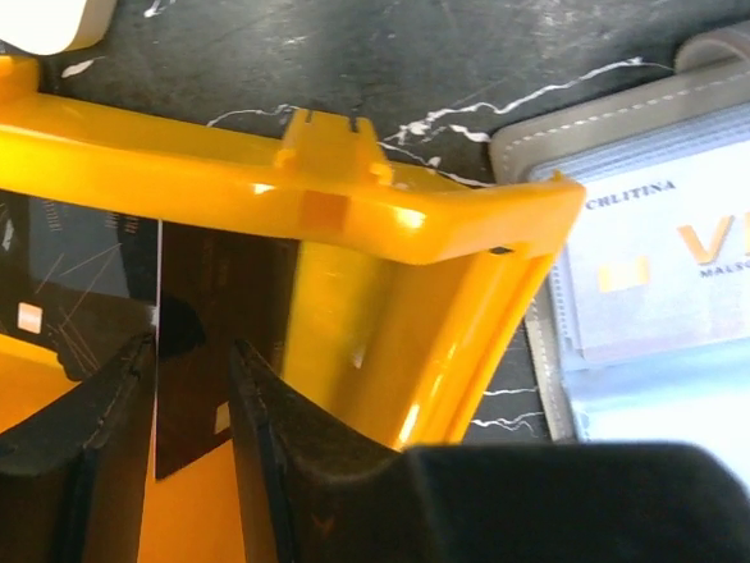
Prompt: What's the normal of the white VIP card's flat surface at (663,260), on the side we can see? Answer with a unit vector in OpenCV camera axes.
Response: x=0.07, y=0.46, z=-0.89

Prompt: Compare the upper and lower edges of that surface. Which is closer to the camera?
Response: Upper

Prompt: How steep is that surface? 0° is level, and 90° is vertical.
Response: 6°

